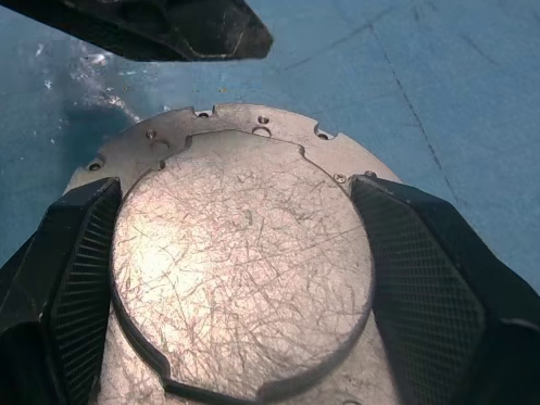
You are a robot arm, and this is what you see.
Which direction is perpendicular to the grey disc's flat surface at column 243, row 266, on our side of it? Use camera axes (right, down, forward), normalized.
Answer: [0.15, -0.54, -0.83]
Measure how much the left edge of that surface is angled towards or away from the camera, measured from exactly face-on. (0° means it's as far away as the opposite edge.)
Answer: 7° towards.
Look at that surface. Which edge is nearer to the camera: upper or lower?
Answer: Lower.
